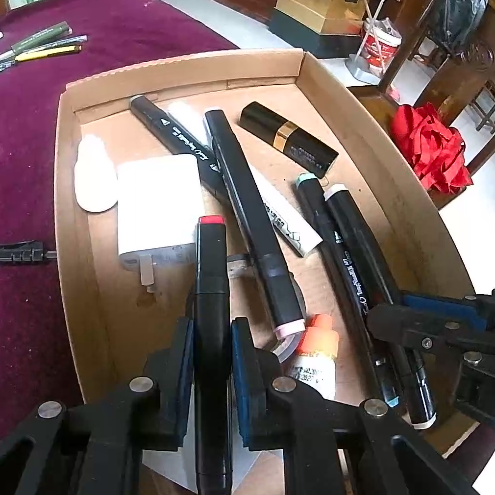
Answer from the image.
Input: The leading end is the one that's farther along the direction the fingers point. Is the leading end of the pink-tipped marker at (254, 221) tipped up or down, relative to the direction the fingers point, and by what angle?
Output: 48 deg up
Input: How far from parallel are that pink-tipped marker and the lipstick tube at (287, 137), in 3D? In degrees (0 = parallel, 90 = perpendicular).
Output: 34 deg
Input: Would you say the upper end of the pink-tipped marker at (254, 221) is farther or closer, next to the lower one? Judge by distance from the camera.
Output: farther
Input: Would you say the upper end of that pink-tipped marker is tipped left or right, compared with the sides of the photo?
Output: left
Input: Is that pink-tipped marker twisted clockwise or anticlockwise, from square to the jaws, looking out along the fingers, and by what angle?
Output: 18 deg anticlockwise
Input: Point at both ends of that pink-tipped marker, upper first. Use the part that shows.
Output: (210, 110) and (293, 334)
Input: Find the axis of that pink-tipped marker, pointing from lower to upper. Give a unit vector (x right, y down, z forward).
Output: (-0.29, -0.87, 0.41)
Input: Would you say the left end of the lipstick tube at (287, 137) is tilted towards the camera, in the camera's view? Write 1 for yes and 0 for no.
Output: 0
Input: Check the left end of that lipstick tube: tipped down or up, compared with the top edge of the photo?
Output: up
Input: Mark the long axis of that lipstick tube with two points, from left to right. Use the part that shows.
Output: (242, 109) and (330, 168)
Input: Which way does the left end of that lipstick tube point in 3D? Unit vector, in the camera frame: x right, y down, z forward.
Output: (-0.76, -0.63, 0.14)
